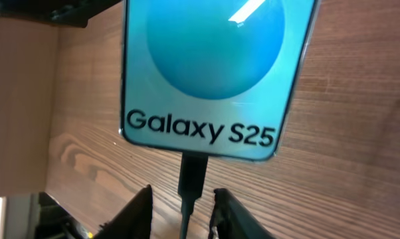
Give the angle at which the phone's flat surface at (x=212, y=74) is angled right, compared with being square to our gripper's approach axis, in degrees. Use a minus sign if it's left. -5
